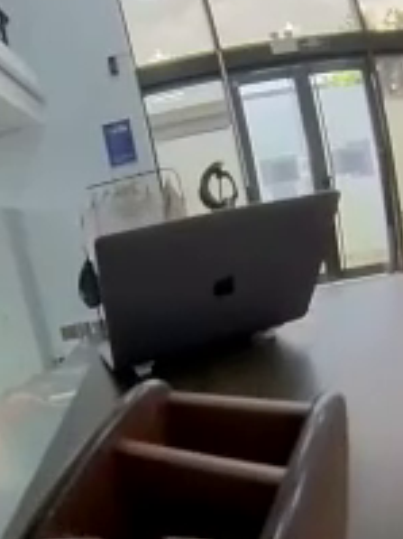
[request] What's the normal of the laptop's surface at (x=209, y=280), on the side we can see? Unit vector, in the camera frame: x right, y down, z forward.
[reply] x=0.41, y=0.57, z=-0.71
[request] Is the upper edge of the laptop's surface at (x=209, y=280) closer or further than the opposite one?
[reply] closer
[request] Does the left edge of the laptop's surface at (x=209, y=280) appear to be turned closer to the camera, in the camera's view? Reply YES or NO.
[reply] YES
